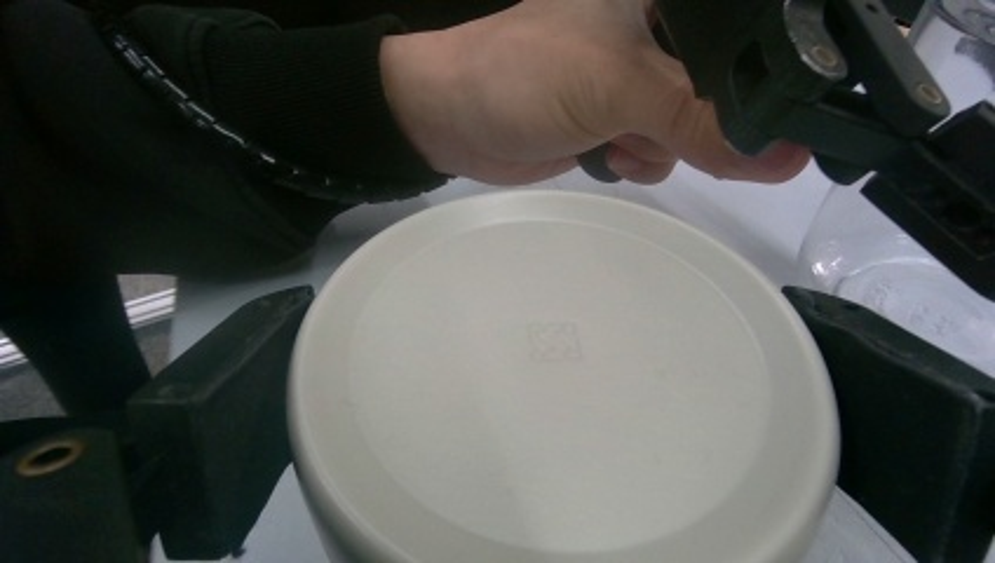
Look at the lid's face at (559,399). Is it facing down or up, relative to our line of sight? up
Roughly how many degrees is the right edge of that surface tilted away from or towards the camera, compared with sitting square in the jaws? 0°
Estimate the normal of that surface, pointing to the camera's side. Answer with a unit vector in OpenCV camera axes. [0.02, -0.67, -0.74]
